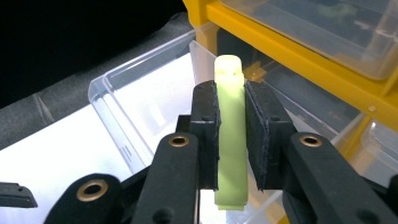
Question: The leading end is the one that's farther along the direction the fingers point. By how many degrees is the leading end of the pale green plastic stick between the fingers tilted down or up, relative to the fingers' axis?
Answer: up by 53°

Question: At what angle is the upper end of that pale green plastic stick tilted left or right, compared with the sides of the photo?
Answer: left by 2°

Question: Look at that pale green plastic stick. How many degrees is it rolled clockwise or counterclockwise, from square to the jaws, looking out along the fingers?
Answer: 0°

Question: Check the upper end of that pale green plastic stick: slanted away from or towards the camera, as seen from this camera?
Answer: away

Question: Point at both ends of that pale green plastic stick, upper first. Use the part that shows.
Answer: [229, 55] and [235, 209]

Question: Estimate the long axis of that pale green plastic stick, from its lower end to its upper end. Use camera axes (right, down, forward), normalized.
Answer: [0.01, -0.97, 0.23]

